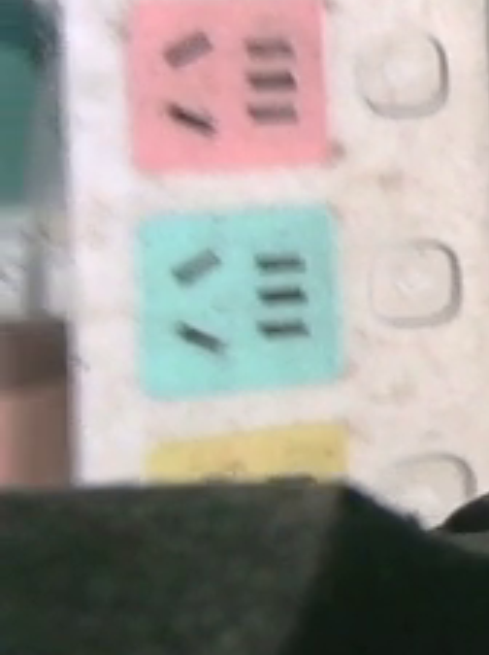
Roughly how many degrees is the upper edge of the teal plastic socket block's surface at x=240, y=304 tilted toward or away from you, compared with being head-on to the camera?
toward by 1 degree
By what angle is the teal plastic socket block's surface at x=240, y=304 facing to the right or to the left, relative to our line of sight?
left by 16 degrees
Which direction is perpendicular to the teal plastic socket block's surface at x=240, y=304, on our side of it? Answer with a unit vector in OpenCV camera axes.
x=-0.27, y=0.03, z=-0.96
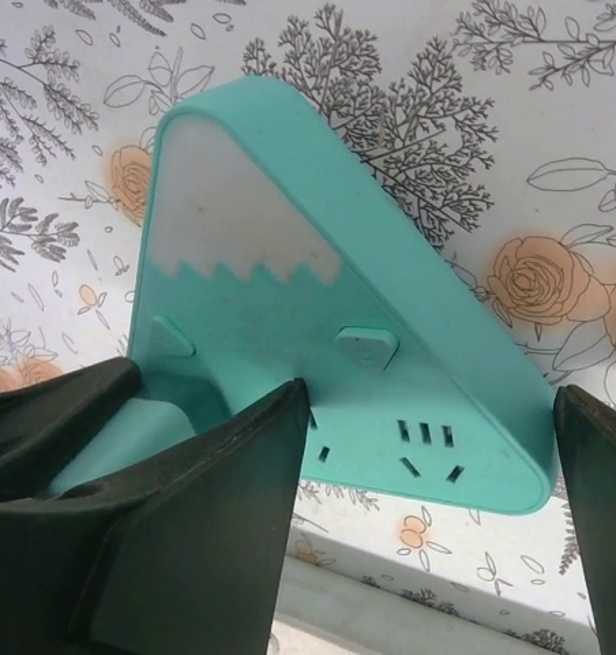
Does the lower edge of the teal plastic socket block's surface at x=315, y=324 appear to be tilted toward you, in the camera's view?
no
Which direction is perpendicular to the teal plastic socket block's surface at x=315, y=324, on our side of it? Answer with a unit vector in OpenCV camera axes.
x=-0.46, y=0.54, z=-0.71
